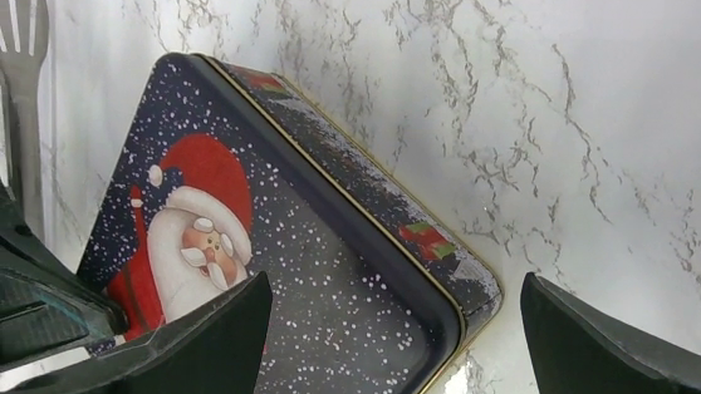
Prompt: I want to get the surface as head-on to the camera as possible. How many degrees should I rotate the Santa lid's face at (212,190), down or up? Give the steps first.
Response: Normal (right, down, forward): (-0.55, 0.03, -0.83)
Result: turn it 2° up

